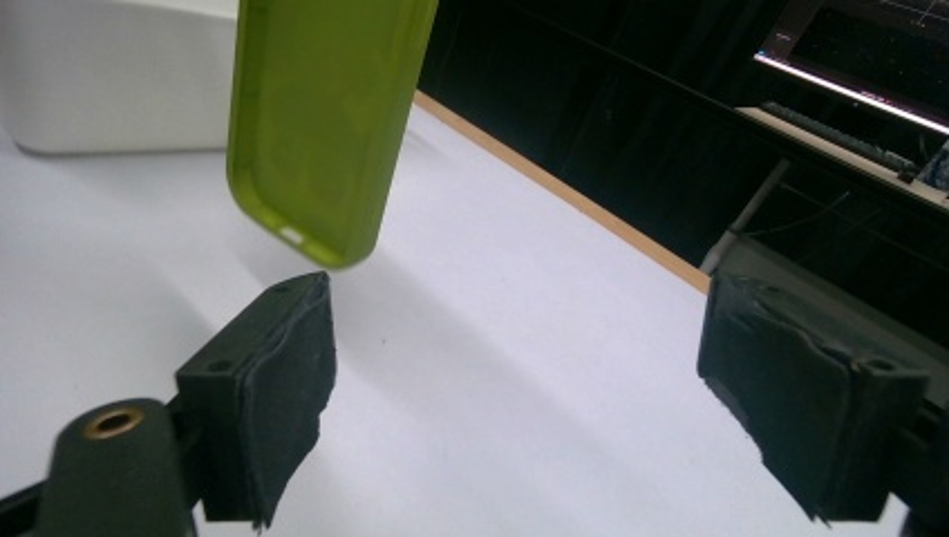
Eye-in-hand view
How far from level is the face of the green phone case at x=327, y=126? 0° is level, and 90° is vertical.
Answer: 87 deg
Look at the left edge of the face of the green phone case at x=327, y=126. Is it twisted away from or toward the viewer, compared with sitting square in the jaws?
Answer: Away from the viewer
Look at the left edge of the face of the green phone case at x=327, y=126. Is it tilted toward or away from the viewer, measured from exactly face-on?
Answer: Away from the viewer
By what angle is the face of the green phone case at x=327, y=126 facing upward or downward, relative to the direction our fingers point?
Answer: 3 deg downward
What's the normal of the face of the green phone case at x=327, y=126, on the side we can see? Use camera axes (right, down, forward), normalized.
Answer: (-0.49, 0.30, -0.82)
